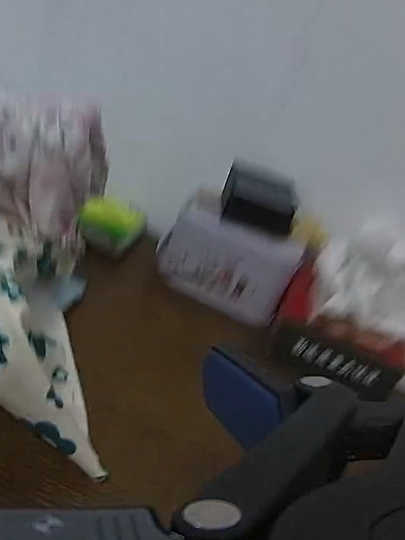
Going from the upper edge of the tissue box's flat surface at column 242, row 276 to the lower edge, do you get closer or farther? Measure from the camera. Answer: Farther.
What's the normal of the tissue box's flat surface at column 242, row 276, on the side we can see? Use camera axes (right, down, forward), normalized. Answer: (-0.03, 0.25, -0.97)
